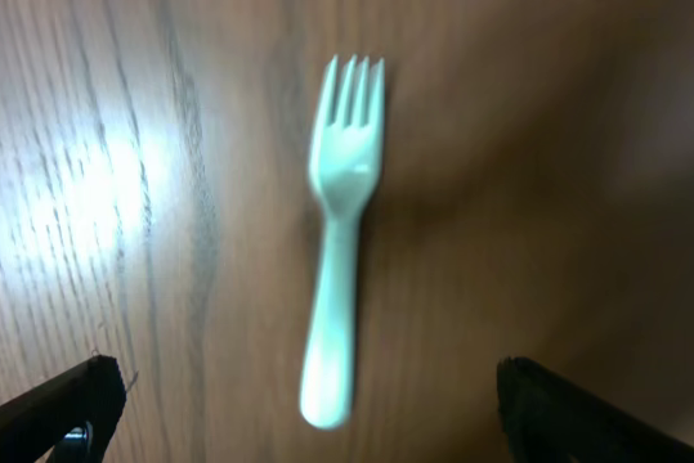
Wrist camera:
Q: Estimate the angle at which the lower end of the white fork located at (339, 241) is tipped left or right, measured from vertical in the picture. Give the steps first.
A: Ends: lower (325, 429); upper (353, 57)
Result: left by 4 deg
